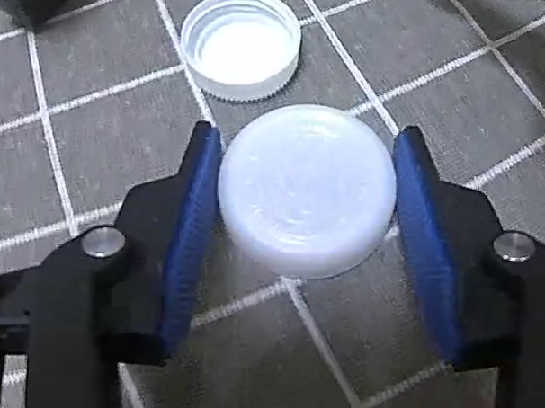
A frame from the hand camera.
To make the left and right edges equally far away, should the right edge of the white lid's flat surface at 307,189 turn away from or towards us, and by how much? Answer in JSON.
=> {"turn": "away", "degrees": 1}
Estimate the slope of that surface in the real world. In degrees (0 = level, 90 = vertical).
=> 7 degrees.
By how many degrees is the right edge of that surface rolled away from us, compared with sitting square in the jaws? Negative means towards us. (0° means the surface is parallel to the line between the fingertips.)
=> -2
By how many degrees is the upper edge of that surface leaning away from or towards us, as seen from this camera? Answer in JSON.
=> {"direction": "away", "degrees": 17}
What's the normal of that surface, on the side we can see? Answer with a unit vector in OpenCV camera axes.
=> [-0.08, -0.27, -0.96]
